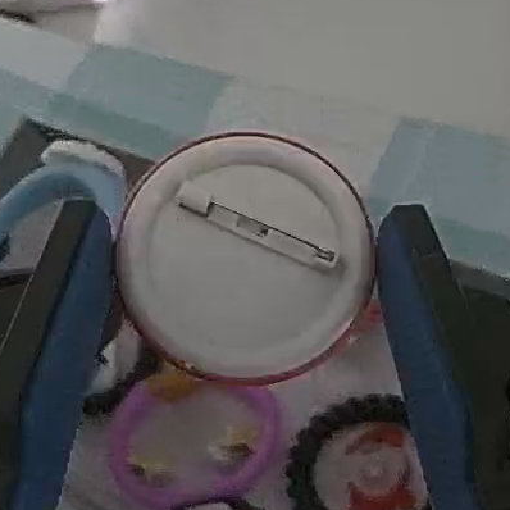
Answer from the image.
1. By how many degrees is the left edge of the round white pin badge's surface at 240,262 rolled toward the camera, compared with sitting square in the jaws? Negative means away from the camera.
1
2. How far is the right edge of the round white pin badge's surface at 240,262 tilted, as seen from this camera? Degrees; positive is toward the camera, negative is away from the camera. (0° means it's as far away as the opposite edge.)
-1
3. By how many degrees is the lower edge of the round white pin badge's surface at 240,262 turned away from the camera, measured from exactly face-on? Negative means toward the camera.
-8
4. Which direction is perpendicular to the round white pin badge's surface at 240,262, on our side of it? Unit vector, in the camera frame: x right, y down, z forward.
[0.03, -0.15, -0.99]
